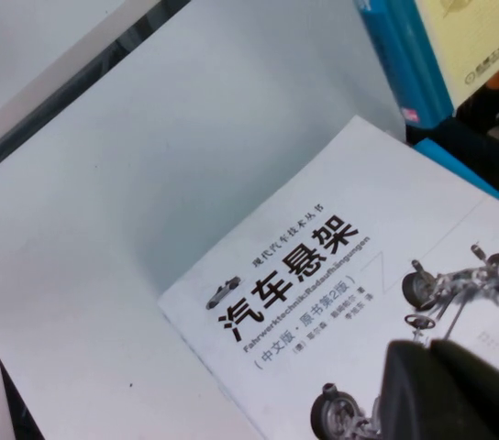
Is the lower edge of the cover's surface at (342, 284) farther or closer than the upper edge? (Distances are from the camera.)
Closer

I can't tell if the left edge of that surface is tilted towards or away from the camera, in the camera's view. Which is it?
Away from the camera

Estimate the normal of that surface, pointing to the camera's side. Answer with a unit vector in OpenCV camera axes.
[-0.27, -0.53, -0.80]

